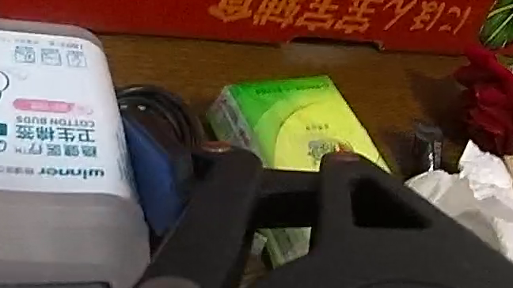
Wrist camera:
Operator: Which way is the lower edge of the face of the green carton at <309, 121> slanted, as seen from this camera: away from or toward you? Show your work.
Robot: Normal (right, down, forward): x=0.38, y=-0.65, z=-0.66
Result: Toward me
